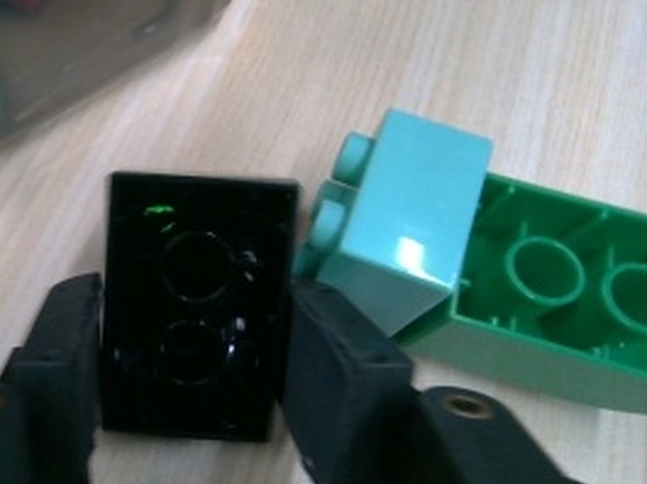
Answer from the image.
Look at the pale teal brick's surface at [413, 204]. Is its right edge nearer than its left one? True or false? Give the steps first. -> Normal (right, down, forward): (0.26, -0.43, -0.86)
Result: false
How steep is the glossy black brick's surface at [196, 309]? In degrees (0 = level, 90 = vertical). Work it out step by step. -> Normal (right, down, forward): (0.27, 0.04, -0.96)
Up: (0.27, -0.44, -0.86)
Result: 28 degrees
